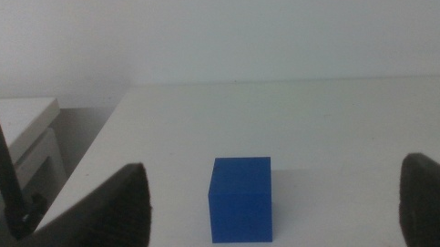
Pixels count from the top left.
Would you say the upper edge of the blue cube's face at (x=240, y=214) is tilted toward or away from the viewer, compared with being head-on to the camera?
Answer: toward
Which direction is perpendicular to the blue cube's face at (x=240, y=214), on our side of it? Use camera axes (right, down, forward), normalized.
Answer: [-0.04, 0.54, -0.84]
